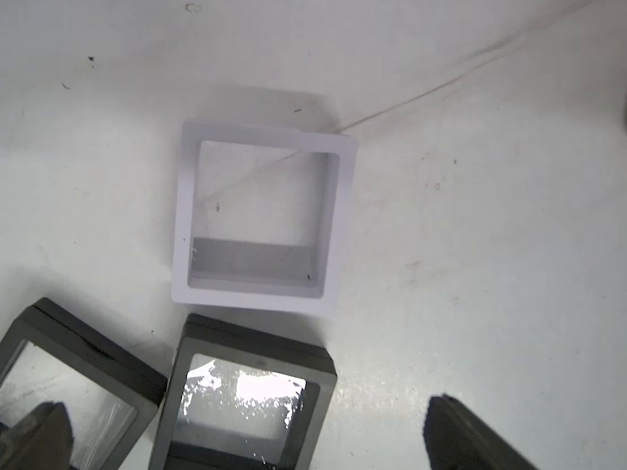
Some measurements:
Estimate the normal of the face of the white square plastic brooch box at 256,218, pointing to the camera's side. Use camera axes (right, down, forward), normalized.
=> x=0.24, y=0.27, z=-0.93
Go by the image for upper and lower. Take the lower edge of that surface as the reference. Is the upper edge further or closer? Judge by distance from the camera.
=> Closer.
